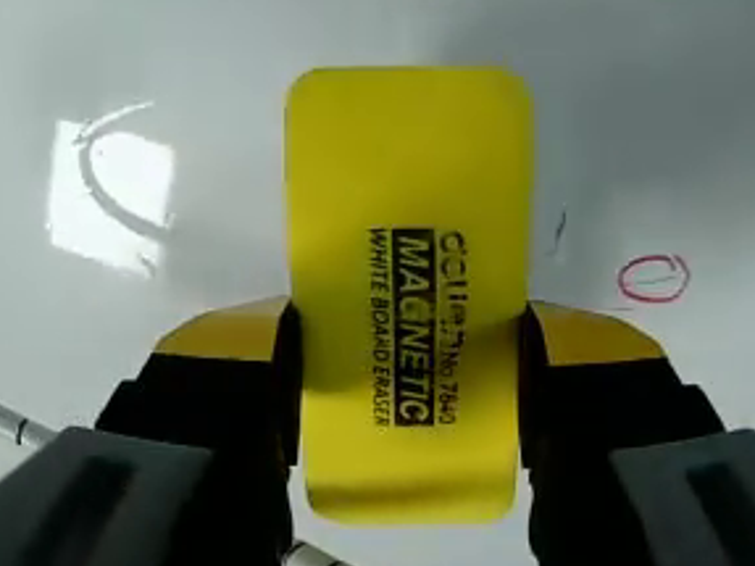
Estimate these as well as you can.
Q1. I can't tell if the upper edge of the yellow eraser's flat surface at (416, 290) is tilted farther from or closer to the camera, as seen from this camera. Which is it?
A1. closer to the camera

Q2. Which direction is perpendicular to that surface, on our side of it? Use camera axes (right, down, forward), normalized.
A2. [-0.07, 0.26, -0.96]

